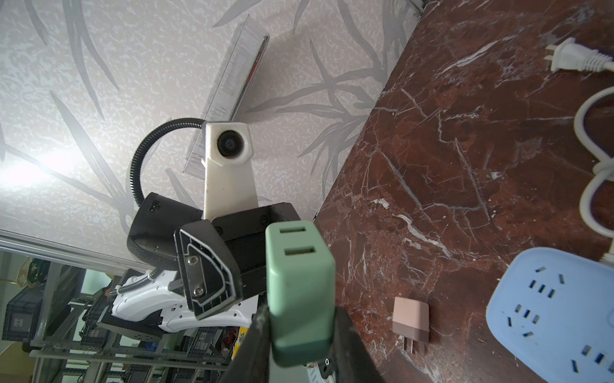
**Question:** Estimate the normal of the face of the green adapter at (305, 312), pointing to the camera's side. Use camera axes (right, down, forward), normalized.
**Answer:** (0.18, 0.20, -0.96)

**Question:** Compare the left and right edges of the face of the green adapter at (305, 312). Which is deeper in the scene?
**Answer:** right

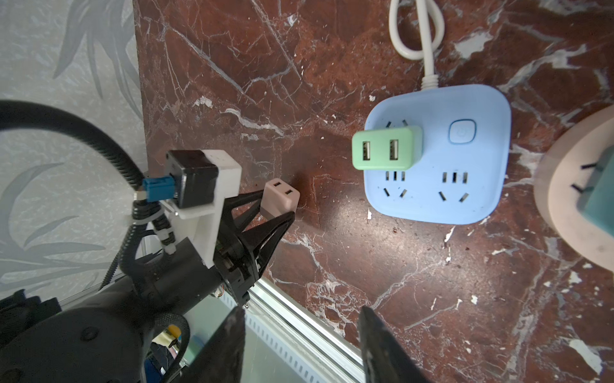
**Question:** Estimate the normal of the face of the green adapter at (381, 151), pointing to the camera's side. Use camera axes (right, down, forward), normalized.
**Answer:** (-0.55, 0.22, -0.81)

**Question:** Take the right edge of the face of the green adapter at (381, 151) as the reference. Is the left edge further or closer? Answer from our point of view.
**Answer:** further

